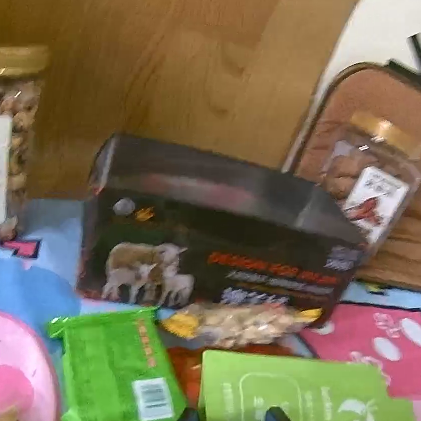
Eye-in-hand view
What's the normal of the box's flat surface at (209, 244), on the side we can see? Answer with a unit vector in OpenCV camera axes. x=0.13, y=0.41, z=-0.90
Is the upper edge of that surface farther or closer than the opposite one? Closer
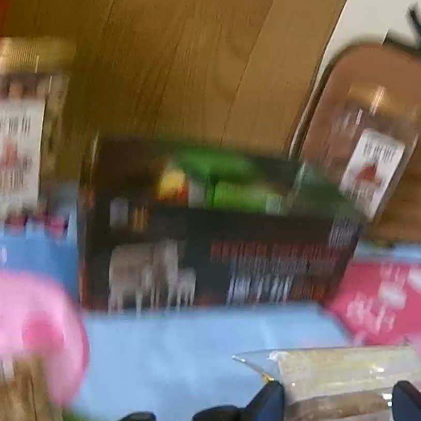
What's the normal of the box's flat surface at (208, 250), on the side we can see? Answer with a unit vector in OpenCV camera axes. x=0.23, y=0.43, z=-0.87
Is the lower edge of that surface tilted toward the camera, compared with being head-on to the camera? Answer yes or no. No
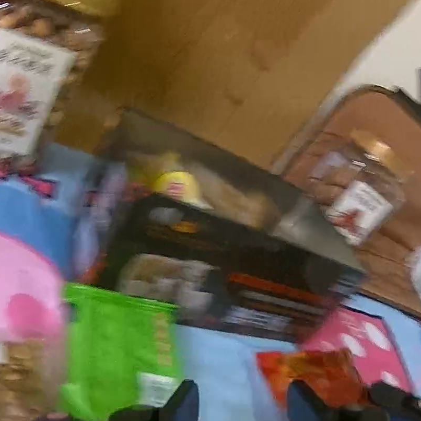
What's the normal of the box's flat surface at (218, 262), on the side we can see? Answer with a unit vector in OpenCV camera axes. x=0.28, y=0.54, z=-0.79
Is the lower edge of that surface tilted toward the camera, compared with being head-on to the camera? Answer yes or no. No
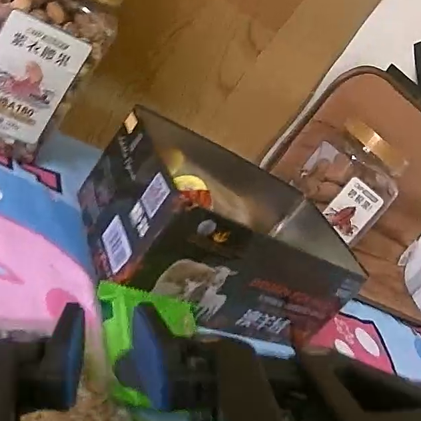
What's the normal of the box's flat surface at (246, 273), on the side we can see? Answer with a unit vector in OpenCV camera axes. x=0.34, y=0.59, z=-0.73
